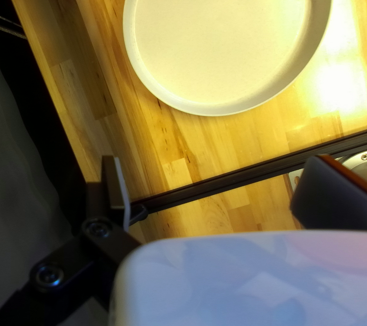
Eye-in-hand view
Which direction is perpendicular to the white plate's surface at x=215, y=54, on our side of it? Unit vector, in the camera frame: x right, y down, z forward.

x=0.17, y=0.25, z=-0.95

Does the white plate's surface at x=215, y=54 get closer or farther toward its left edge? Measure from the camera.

Closer

